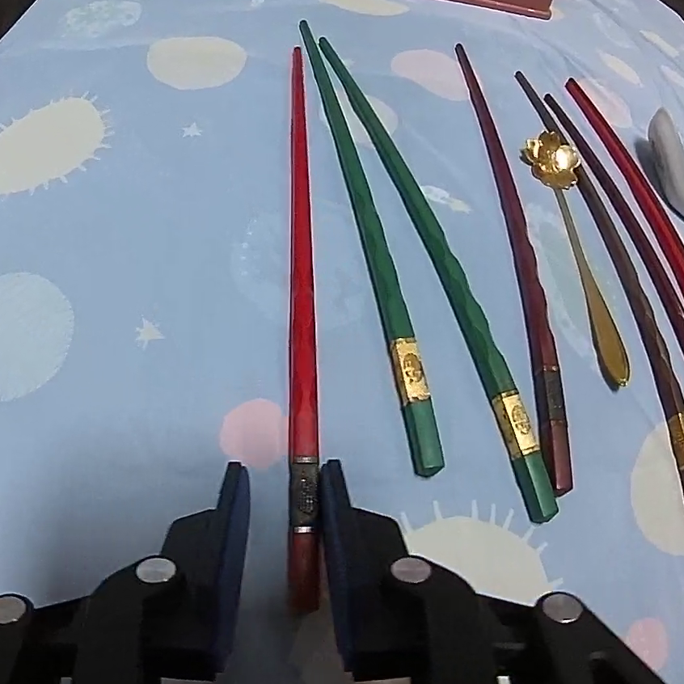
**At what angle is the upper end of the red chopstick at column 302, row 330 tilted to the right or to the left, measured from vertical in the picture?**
1° to the left.

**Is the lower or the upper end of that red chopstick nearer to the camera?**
The lower end.

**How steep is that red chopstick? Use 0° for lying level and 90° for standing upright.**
1°.

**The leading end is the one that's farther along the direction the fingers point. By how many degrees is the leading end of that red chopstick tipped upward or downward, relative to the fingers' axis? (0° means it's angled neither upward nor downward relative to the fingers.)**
47° upward.

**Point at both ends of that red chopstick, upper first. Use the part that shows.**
column 297, row 47 and column 303, row 613

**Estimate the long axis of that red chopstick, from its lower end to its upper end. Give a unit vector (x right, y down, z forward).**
(-0.05, -0.88, 0.47)

